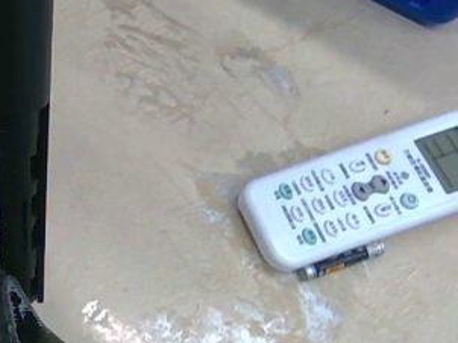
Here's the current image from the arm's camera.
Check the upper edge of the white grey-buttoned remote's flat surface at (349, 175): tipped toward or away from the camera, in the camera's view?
away
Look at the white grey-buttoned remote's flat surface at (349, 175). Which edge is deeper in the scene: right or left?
right
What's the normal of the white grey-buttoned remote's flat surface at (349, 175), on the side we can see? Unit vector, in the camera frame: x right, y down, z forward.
x=0.26, y=-0.36, z=-0.89
